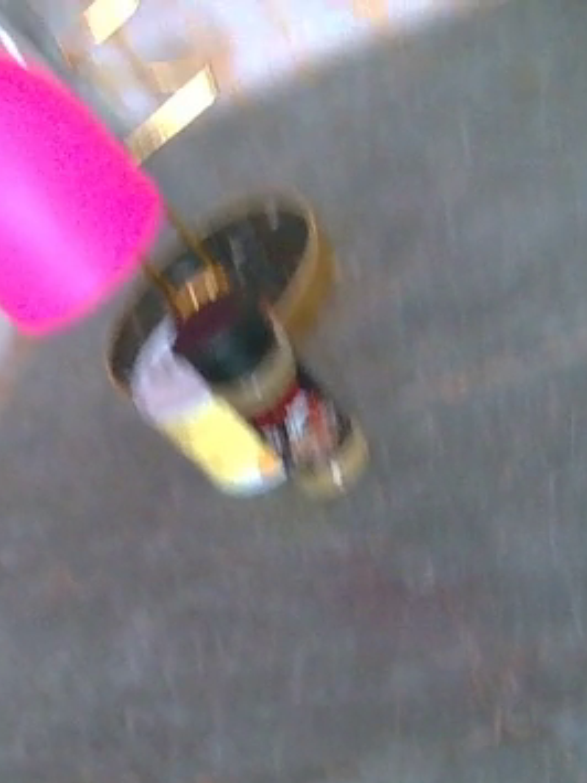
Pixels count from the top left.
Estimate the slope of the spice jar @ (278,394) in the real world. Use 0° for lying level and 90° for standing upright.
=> 86 degrees
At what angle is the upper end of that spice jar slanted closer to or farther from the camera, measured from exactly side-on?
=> closer by 35 degrees
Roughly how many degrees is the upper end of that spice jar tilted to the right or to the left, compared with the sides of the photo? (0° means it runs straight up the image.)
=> left by 39 degrees
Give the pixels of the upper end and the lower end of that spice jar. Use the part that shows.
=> (204,303) and (351,484)
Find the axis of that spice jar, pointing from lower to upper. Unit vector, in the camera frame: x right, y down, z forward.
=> x=-0.51, y=-0.65, z=-0.56
